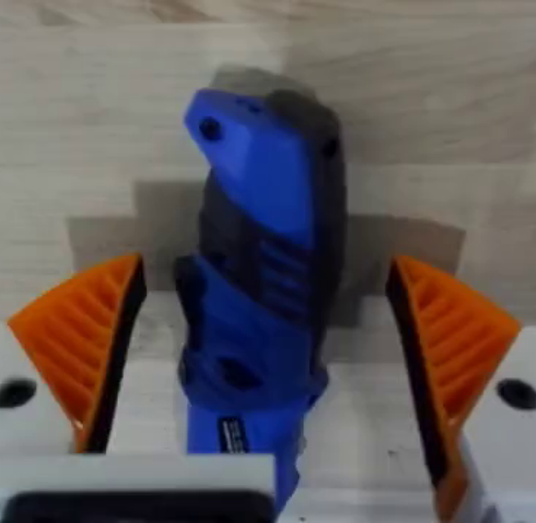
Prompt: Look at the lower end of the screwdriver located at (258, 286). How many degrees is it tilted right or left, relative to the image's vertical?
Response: Left by 6 degrees.

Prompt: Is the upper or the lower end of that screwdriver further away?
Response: Lower.

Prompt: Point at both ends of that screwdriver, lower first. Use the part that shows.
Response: (234, 513) and (281, 71)

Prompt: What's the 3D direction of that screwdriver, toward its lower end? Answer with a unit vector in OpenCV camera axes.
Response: (-0.10, 0.89, 0.44)

